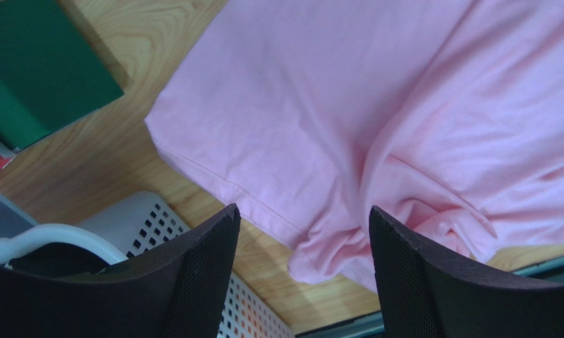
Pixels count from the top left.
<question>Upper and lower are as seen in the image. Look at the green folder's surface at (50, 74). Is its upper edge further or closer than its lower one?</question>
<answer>further</answer>
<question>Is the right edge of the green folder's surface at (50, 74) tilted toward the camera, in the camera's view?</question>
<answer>no</answer>
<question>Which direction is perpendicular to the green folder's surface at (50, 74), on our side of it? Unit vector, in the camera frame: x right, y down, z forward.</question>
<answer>(0.85, -0.24, -0.47)</answer>
